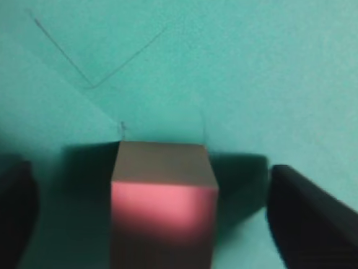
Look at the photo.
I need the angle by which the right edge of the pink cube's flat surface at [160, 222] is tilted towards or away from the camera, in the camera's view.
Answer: away by 1 degree
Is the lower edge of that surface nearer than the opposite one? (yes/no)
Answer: no
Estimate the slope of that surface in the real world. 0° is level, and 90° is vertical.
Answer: 4 degrees
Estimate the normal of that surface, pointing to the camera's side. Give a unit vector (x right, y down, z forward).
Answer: (0.07, 0.30, -0.95)
